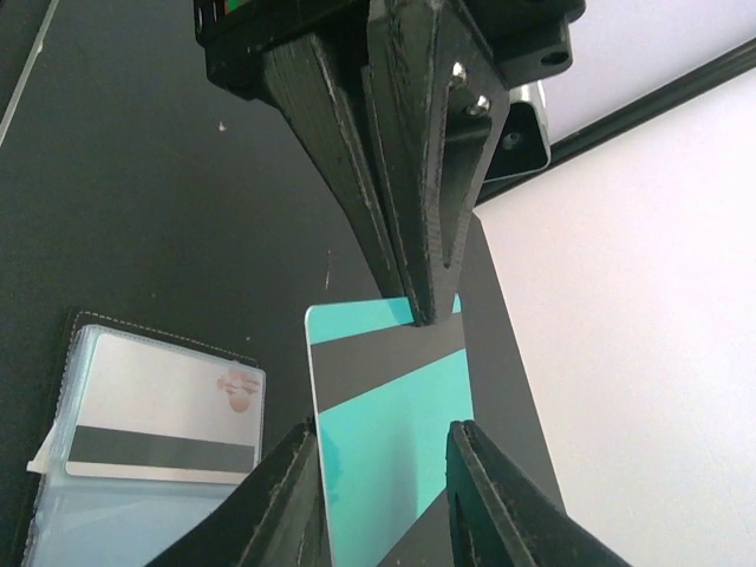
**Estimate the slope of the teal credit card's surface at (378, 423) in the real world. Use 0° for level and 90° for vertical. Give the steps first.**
Normal (right, down, forward): x=0.86, y=-0.17, z=-0.49
Up: x=0.81, y=-0.38, z=-0.45
Result: 13°

